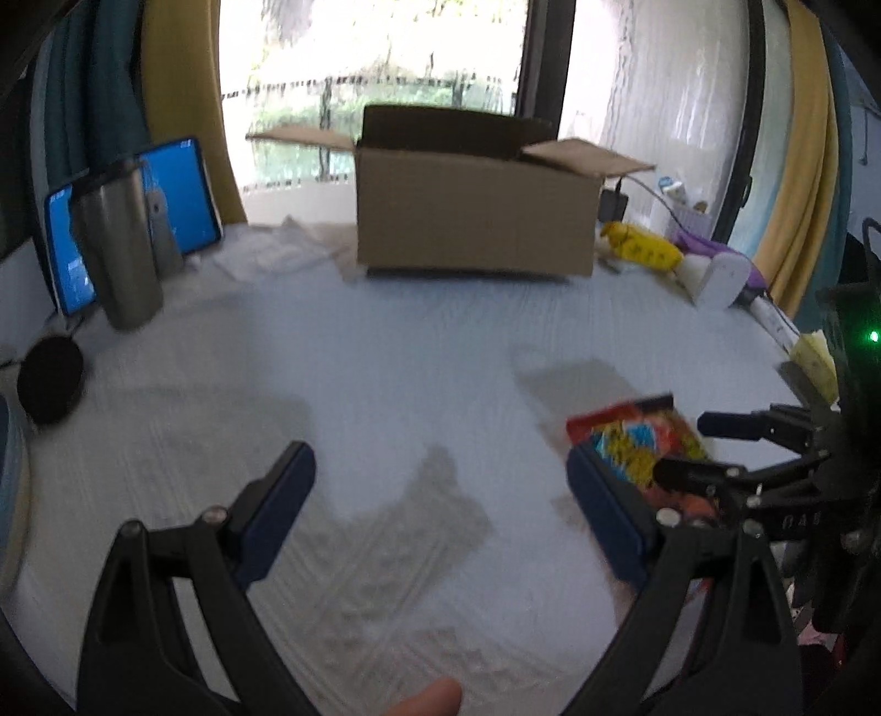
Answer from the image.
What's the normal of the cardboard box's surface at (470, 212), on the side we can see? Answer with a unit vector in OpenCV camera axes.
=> x=0.24, y=0.39, z=-0.89
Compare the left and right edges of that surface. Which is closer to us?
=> the left edge
